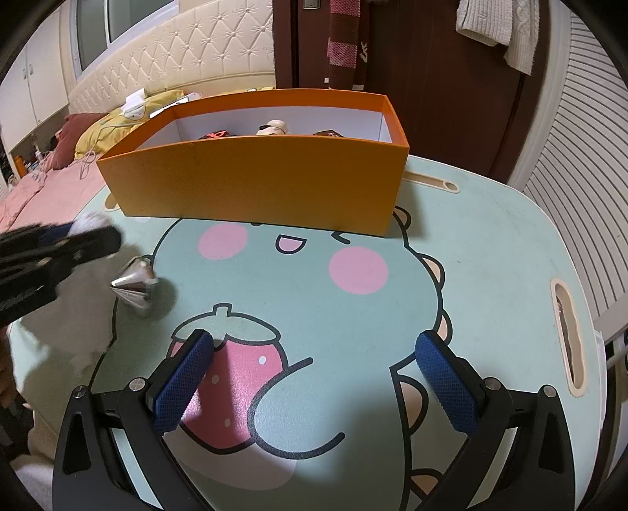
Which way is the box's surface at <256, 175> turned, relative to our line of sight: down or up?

Down.

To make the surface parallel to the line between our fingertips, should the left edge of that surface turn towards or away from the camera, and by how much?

Turn it towards the camera by 9 degrees.

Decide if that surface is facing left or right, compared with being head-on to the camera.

Left.

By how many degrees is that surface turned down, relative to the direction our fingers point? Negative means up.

41

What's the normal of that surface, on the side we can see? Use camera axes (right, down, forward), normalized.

(-0.16, 0.80, -0.58)

